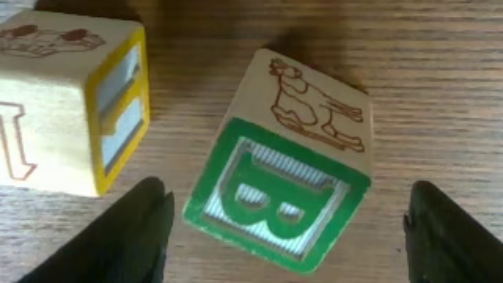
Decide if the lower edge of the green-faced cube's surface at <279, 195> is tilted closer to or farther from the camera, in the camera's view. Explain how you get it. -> Normal (right, down, forward): (-0.16, 0.50, -0.85)
Result: Farther.
